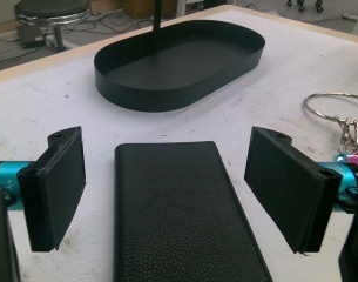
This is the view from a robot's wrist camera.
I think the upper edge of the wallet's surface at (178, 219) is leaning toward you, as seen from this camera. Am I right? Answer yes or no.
No.
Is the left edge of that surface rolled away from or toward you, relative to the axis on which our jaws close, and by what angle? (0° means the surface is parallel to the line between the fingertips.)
Toward me by 1°.
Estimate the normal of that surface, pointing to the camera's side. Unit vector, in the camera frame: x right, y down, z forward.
x=0.10, y=-0.75, z=-0.66
